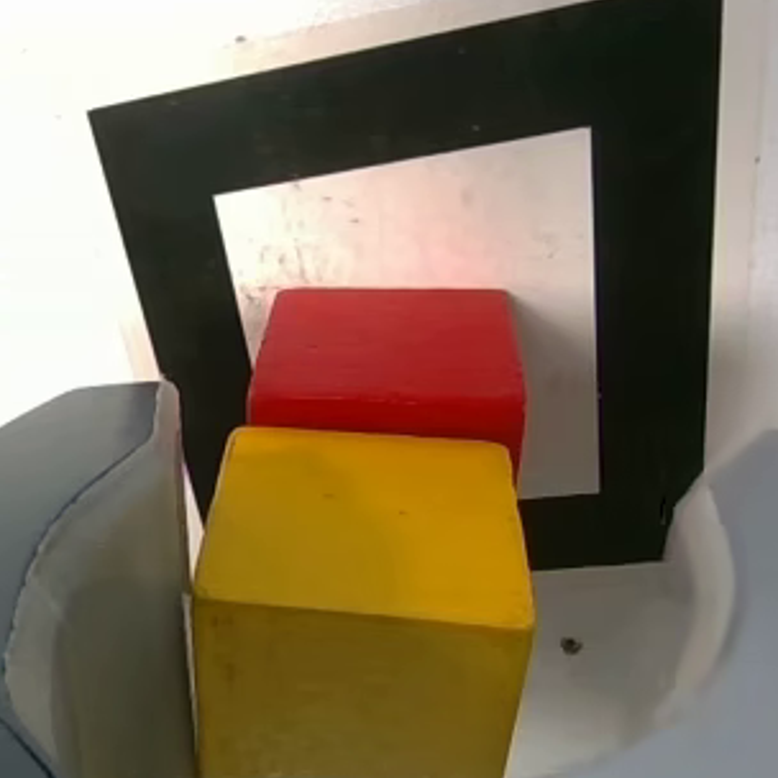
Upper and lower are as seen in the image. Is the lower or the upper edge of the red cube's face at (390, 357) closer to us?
lower
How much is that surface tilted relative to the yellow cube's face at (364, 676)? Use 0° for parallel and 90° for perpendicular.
84°
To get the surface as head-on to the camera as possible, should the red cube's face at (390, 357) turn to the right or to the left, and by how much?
turn it left by 4°
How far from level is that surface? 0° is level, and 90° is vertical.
89°
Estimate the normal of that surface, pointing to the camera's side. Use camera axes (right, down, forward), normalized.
(0.03, -0.87, -0.50)
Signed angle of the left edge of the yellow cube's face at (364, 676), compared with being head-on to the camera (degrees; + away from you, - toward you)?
4
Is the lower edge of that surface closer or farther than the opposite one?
farther
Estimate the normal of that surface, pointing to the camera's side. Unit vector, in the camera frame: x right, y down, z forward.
(-0.01, 0.40, -0.92)
